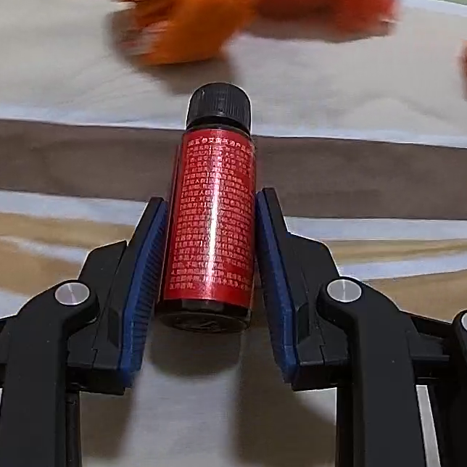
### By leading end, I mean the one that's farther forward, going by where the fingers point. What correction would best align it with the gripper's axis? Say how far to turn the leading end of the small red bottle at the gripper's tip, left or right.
Turn it left by 5 degrees.

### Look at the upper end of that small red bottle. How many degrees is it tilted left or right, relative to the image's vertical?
Right by 4 degrees.

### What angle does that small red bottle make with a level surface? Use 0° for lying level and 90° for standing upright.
4 degrees.

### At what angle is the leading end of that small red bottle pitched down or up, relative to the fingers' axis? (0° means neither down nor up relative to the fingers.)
Up by 32 degrees.

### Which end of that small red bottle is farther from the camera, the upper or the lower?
Upper.

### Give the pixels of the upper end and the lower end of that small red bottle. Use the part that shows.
column 224, row 83 and column 205, row 331

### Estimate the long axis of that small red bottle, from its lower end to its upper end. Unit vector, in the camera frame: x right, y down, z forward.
(0.04, -0.90, 0.43)

